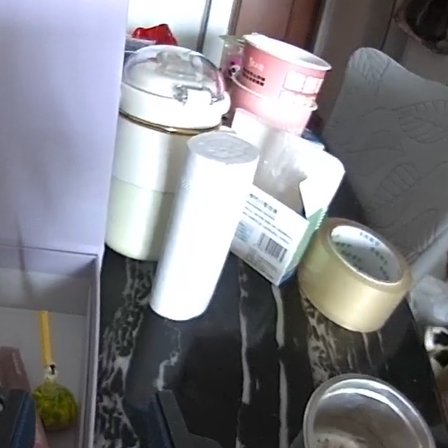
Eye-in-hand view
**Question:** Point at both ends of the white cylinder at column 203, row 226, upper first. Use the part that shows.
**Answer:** column 230, row 132 and column 172, row 320

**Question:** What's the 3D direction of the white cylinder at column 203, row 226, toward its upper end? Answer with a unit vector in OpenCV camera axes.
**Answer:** [0.28, -0.80, -0.52]

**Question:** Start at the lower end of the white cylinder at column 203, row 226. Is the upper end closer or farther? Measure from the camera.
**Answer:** Closer.

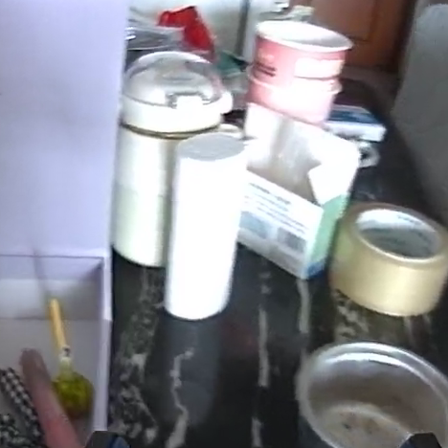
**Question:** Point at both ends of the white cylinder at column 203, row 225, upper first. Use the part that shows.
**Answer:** column 212, row 131 and column 195, row 320

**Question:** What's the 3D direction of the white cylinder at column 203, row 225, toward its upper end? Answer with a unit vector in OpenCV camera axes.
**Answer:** [0.09, -0.85, -0.51]

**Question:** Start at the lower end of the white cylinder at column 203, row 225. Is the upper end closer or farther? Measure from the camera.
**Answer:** Closer.

